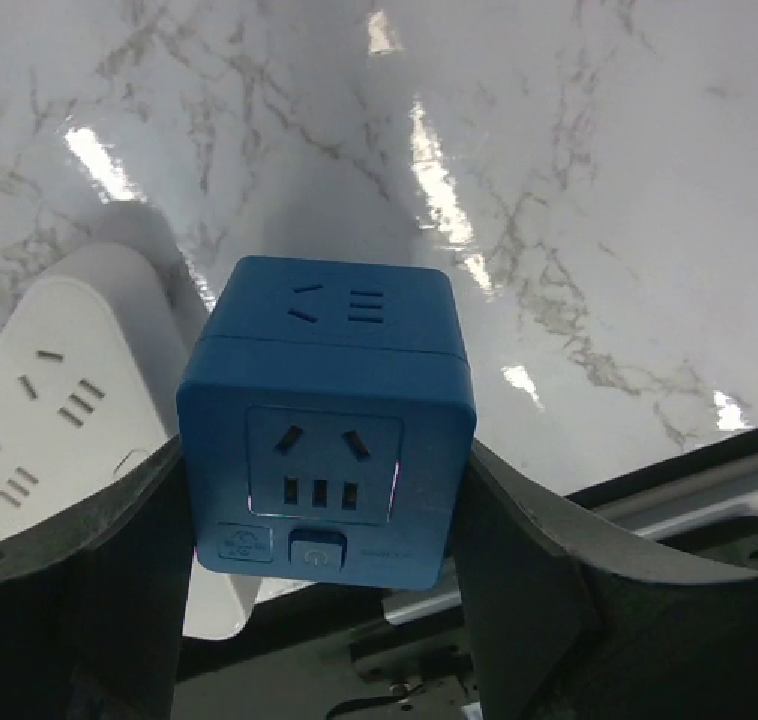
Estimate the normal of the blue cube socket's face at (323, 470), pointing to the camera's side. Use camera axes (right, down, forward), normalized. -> [0.01, 0.53, -0.85]
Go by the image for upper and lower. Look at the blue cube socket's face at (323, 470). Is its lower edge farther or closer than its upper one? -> farther
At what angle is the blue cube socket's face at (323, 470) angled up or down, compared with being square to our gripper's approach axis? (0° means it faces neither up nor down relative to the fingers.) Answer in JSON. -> {"direction": "up", "degrees": 17}
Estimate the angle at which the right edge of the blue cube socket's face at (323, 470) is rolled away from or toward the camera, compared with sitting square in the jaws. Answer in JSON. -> {"direction": "toward", "degrees": 4}
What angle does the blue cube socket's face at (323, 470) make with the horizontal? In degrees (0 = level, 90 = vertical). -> 5°
